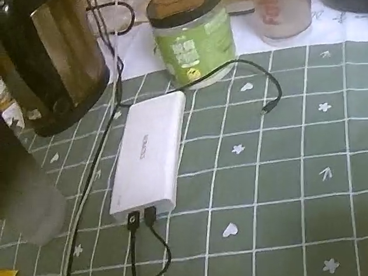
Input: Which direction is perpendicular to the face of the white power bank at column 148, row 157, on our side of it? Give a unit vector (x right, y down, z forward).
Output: (-0.34, -0.65, -0.67)
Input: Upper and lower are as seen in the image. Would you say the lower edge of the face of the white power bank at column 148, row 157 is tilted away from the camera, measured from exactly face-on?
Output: no
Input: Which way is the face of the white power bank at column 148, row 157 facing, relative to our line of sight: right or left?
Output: left
